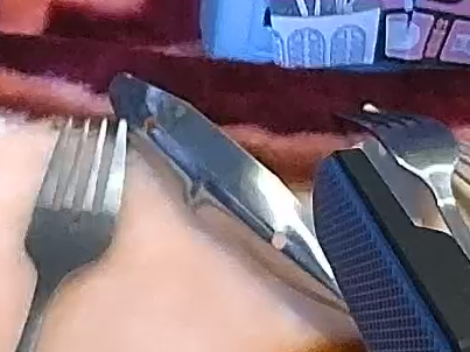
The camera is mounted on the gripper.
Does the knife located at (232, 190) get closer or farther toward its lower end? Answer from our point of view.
Closer.

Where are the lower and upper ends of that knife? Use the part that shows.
(345, 305) and (120, 73)

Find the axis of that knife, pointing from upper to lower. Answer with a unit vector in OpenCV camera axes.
[0.65, 0.67, -0.36]

